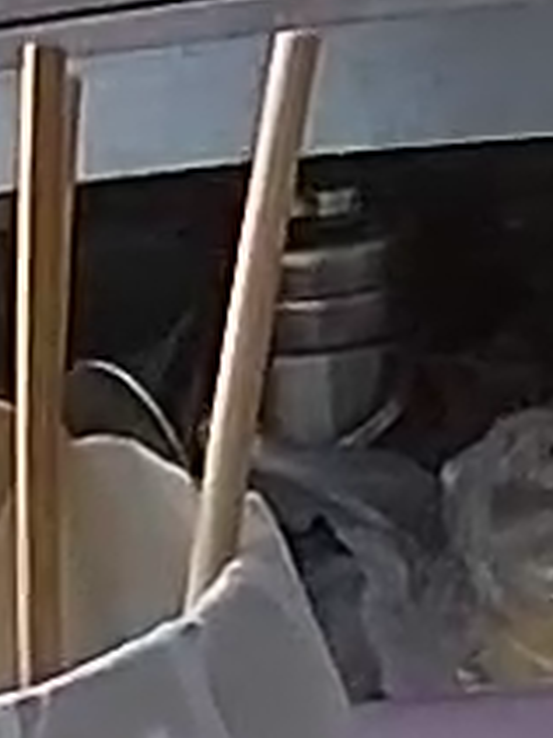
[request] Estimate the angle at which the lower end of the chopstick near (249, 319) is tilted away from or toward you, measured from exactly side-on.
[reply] 0 degrees
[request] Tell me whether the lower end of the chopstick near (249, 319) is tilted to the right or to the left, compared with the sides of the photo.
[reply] Left
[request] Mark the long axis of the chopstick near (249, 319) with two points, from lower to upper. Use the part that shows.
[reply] (206, 612) and (299, 28)
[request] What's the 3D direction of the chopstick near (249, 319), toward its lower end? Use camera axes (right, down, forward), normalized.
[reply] [-0.14, 0.99, 0.02]
